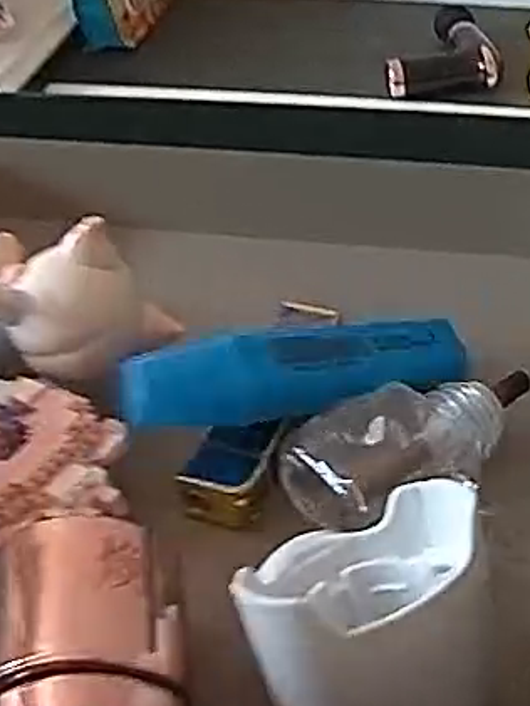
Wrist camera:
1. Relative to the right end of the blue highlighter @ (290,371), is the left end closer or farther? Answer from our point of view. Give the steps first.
Ends: left (115,399); right (465,339)
Axis, right to left (right, down, forward): x=-0.93, y=0.15, z=-0.33
Result: closer
